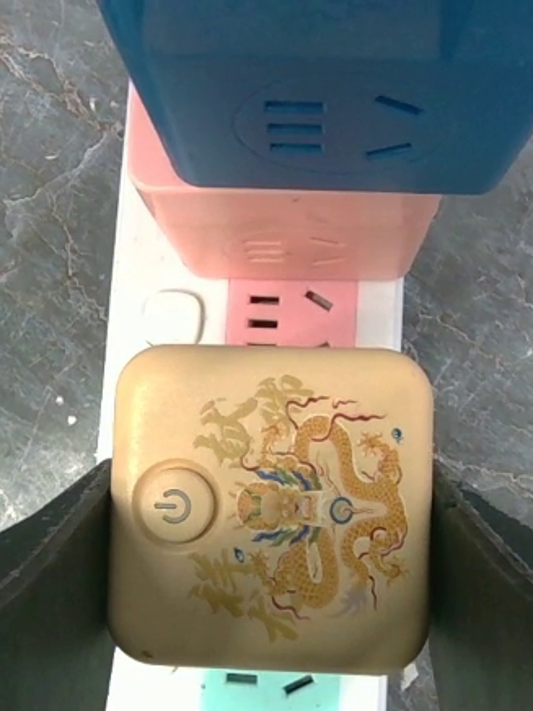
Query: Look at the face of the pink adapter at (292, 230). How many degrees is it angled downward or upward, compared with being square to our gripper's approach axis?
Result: 32° down
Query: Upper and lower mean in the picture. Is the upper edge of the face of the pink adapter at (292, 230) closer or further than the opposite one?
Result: closer
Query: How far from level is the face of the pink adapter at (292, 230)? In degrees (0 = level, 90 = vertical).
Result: 89°
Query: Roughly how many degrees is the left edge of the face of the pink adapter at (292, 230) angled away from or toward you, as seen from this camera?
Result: 6° away
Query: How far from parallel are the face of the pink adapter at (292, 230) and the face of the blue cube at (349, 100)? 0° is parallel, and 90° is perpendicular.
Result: 2°
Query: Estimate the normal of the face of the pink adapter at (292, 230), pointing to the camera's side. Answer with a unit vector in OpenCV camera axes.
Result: (-0.04, 0.98, -0.17)
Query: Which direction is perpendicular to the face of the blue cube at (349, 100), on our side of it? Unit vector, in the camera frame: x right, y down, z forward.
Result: (-0.06, 0.98, -0.19)
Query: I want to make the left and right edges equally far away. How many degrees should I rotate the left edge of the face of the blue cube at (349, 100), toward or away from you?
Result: turn it 3° toward me
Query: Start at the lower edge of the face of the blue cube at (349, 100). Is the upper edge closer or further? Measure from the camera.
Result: closer
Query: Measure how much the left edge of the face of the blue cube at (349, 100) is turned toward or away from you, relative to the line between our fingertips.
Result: 3° away
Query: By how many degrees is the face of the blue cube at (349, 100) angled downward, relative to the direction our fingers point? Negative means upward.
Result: 31
